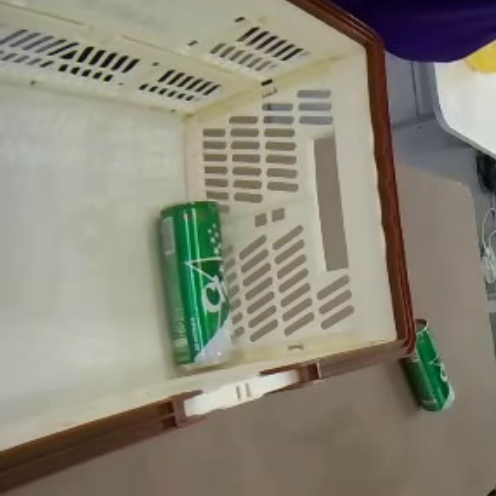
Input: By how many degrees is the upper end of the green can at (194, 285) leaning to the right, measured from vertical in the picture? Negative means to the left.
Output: -7
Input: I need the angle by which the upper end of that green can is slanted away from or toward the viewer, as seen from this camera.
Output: 6° away
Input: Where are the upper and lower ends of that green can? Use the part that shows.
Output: (185, 202) and (206, 366)
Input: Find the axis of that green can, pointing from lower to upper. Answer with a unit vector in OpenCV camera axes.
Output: x=-0.14, y=-0.98, z=0.14
